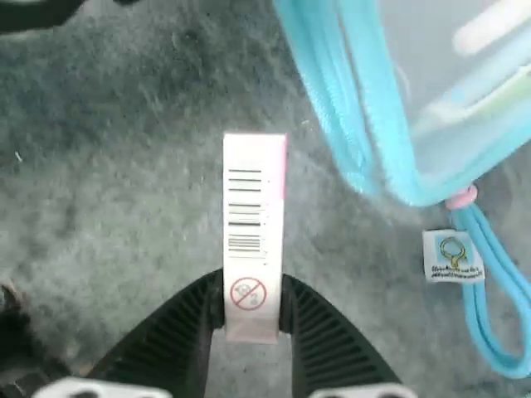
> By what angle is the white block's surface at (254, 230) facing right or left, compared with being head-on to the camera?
4° left
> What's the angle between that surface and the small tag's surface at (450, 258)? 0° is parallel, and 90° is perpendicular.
3°
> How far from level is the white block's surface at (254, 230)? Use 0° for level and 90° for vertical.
3°
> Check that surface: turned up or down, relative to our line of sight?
down
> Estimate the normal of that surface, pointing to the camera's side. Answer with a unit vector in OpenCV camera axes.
x=-0.03, y=0.35, z=-0.94
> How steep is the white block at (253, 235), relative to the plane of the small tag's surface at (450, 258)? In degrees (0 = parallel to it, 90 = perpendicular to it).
2°
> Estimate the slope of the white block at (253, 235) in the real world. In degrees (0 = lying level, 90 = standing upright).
1°
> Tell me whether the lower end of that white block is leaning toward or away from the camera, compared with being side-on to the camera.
away
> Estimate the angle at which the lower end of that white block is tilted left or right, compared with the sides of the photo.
1° left
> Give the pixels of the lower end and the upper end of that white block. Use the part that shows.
(251, 343) and (255, 133)
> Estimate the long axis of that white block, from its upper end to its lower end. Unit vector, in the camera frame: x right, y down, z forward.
x=-0.03, y=0.94, z=0.35
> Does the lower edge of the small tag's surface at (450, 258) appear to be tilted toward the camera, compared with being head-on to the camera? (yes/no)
no
